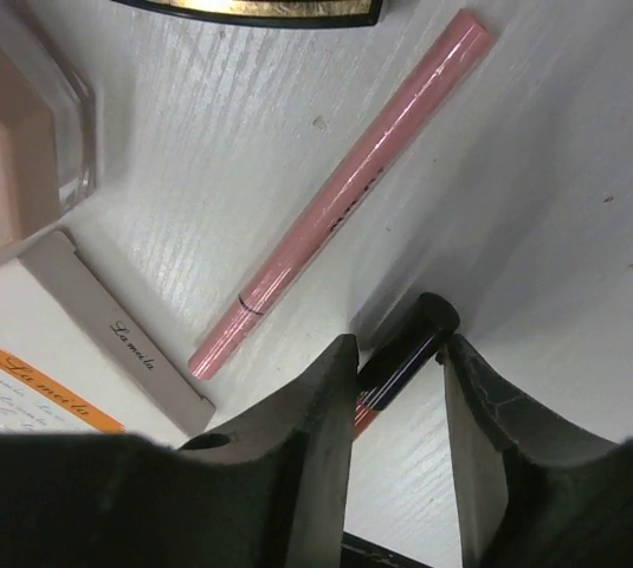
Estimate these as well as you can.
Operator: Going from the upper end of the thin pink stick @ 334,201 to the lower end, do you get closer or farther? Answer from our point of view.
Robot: Farther
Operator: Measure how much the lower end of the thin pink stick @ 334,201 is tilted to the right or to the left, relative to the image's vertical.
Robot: 39 degrees left
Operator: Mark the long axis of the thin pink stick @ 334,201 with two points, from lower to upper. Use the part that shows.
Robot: 195,376 and 479,21
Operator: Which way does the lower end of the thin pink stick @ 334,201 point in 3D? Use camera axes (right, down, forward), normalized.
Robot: x=-0.53, y=0.62, z=0.58
